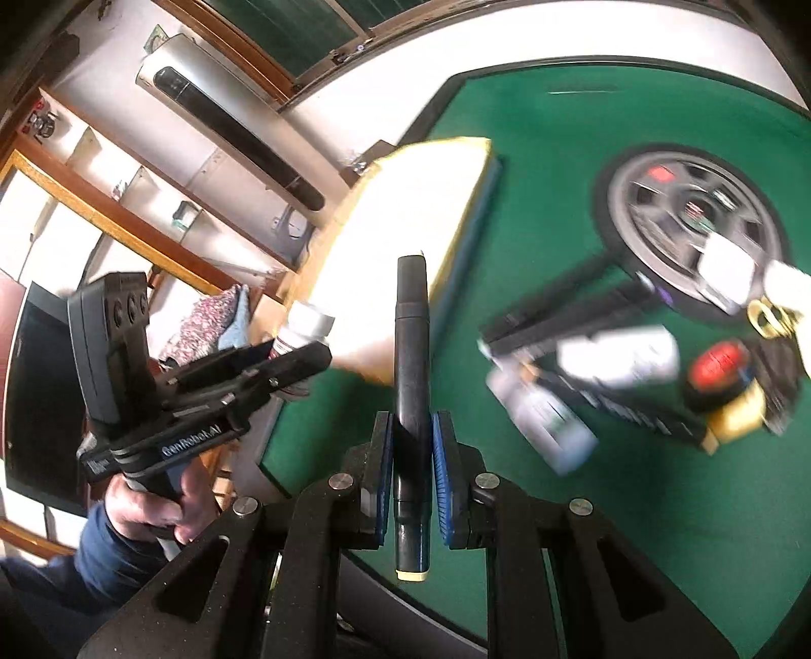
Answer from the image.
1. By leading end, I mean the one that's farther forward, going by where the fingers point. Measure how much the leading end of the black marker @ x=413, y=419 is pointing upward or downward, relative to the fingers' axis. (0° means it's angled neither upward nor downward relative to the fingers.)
Up by 60 degrees.
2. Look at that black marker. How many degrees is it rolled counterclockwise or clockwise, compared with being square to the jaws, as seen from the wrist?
0 degrees.
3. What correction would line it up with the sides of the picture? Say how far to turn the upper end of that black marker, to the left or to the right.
0 degrees.
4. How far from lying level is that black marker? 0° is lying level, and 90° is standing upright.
9 degrees.
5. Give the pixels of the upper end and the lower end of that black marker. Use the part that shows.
x=412, y=255 and x=412, y=581
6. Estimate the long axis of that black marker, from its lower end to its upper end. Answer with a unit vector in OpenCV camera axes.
x=0.00, y=-0.95, z=0.30
